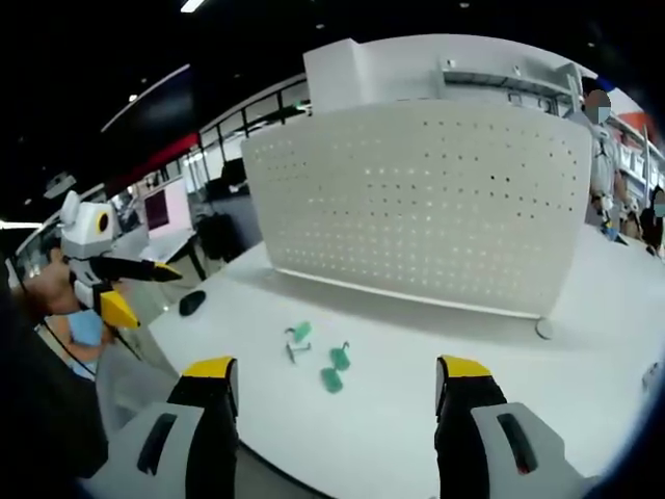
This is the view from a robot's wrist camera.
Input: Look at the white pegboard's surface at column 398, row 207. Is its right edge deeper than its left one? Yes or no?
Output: no
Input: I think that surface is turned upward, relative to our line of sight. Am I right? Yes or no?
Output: no
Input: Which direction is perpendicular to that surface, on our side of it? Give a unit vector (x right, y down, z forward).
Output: x=-0.50, y=0.46, z=-0.74
